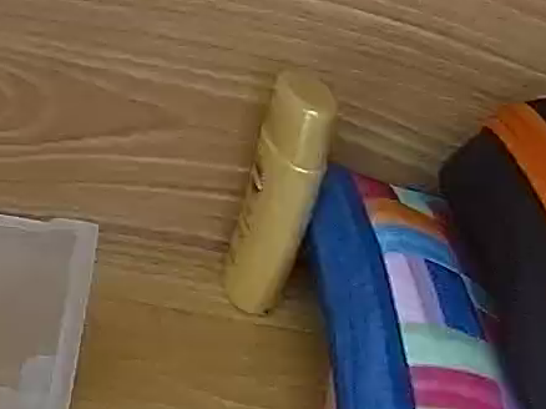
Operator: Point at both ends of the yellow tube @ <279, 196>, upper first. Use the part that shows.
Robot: <309, 76> and <243, 313>
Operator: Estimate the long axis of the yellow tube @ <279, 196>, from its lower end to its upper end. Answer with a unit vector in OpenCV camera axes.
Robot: (0.27, -0.83, -0.49)
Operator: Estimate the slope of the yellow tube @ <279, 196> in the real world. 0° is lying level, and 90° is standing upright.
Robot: 89 degrees
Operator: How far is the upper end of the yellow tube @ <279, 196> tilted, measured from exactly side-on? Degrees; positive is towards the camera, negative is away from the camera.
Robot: 29
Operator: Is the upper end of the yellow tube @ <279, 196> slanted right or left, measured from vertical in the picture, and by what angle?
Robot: Right by 16 degrees
